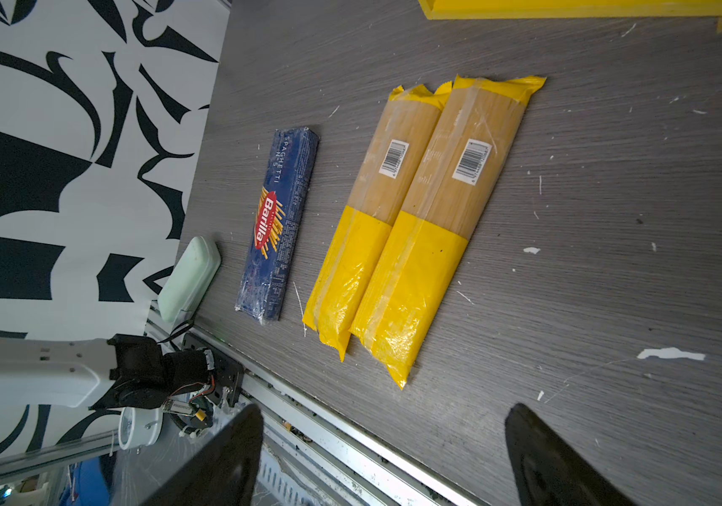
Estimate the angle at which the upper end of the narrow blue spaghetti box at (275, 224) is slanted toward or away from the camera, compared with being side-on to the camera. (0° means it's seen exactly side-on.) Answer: Away from the camera by 5 degrees.
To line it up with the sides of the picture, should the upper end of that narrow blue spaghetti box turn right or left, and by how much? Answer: Turn it left by 12 degrees.
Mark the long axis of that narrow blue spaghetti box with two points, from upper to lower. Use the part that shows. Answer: (296, 123) and (255, 323)
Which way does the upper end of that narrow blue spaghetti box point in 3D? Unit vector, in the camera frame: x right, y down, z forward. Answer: (0.19, -0.98, 0.05)
